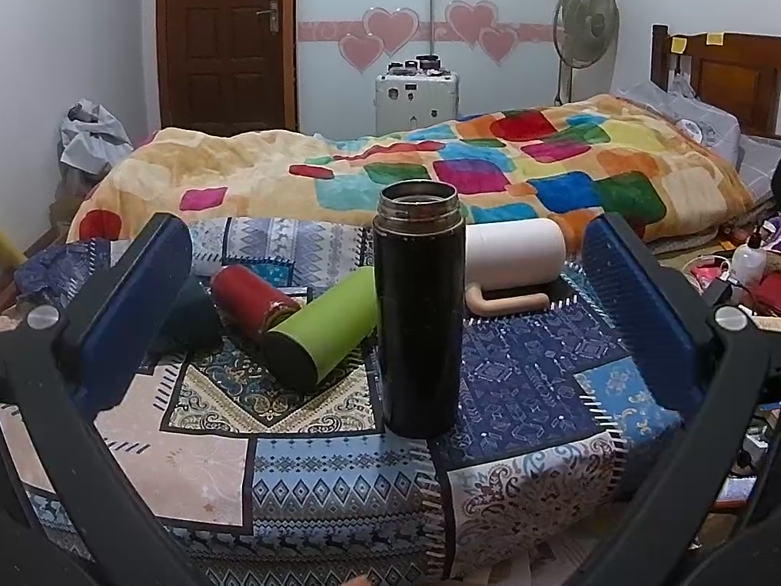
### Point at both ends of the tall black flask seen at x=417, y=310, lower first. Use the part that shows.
x=422, y=438 and x=411, y=180

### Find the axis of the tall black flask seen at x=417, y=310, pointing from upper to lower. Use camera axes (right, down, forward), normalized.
(0.05, 0.88, 0.47)

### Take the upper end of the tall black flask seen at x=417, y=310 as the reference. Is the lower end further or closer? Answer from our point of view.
Further

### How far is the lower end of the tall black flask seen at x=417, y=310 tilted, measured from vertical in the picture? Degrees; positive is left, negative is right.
-2

